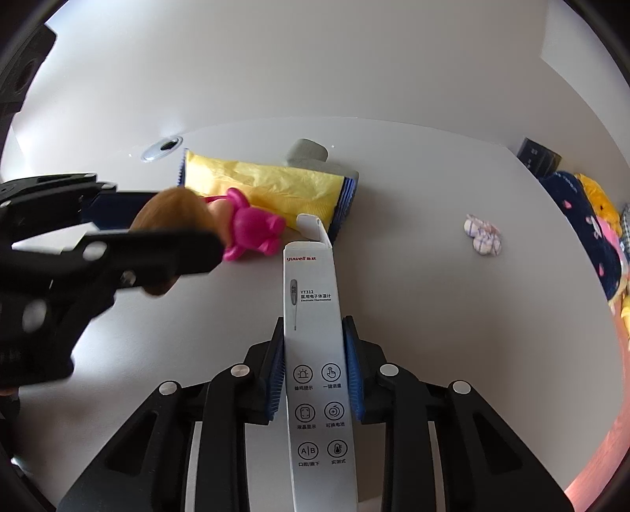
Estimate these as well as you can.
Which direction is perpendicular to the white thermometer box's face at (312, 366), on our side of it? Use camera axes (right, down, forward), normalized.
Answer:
(0.01, -0.54, -0.84)
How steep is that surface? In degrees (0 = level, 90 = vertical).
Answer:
3 degrees
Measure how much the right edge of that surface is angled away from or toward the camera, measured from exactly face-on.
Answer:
0 degrees
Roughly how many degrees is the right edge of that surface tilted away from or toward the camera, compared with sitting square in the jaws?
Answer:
away from the camera by 1 degree
